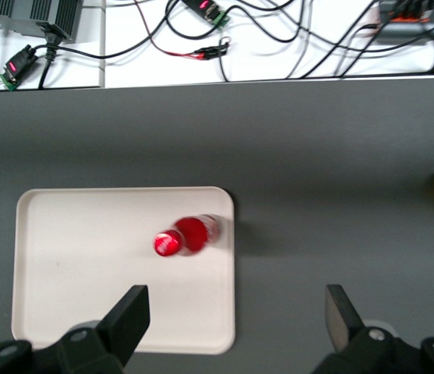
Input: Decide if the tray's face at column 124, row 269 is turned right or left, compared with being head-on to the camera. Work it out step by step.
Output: Normal (right, down, forward): (-0.20, -0.06, -0.98)
Result: Left
